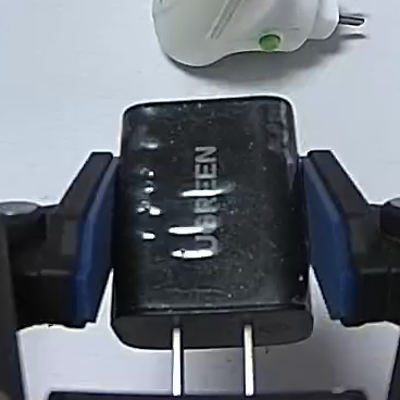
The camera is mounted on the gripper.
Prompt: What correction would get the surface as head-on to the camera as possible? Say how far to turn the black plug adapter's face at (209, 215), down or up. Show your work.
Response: Normal (right, down, forward): [-0.05, -0.46, -0.88]
Result: Turn it 27° down

